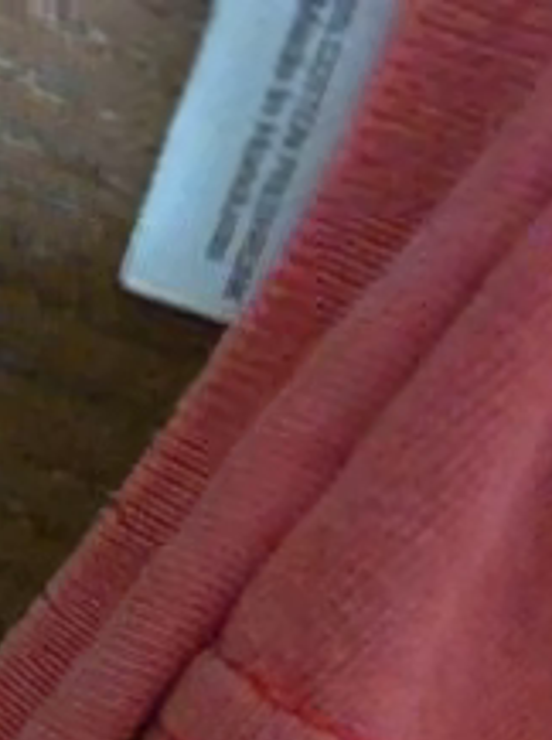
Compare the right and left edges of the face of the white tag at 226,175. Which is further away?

right

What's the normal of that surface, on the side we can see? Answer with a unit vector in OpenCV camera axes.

[0.22, 0.12, -0.97]

